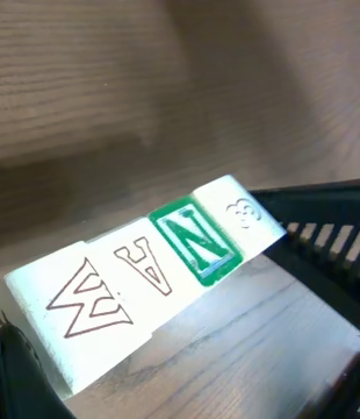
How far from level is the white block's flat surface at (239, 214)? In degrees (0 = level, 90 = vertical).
31°
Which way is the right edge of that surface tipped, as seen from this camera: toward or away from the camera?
Away from the camera
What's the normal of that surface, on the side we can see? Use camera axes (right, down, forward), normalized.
(0.66, -0.49, -0.57)
